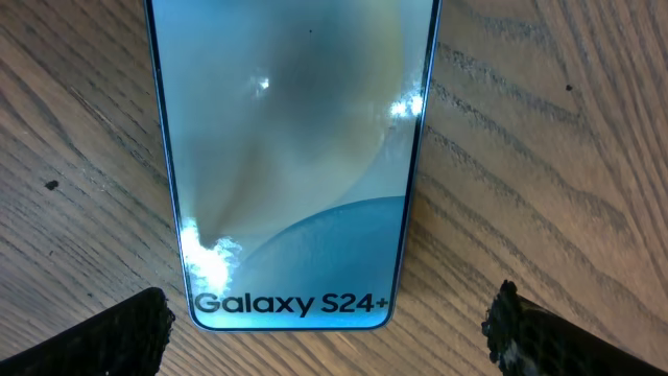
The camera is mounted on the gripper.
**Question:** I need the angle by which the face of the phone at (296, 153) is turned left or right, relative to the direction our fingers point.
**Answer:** 4° right

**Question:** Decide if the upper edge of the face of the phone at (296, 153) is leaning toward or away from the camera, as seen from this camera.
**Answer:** Toward the camera

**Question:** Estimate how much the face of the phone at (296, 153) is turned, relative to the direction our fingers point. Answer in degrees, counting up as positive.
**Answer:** 4

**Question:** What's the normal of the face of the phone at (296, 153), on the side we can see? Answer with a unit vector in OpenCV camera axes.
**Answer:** x=0.06, y=0.38, z=-0.92

